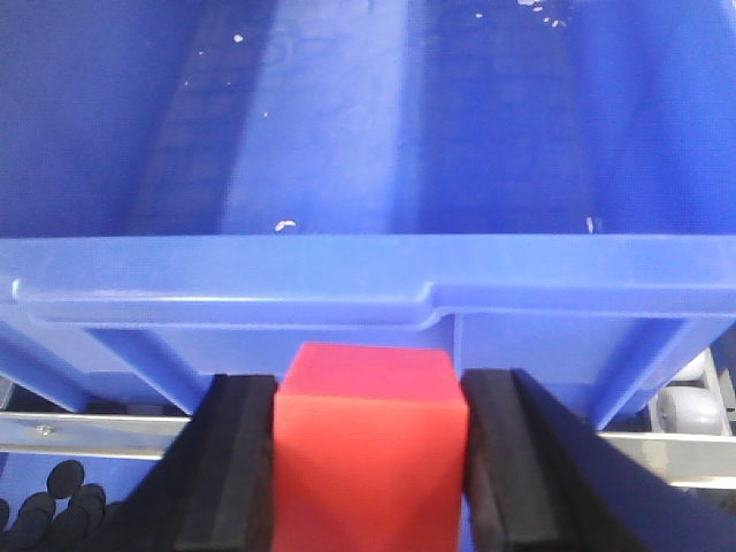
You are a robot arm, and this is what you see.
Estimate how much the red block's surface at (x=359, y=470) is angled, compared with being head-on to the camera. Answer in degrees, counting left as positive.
0

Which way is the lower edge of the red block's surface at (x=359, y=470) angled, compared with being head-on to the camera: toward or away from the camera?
away

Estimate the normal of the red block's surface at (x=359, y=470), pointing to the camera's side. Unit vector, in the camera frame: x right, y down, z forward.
x=0.01, y=0.21, z=-0.98

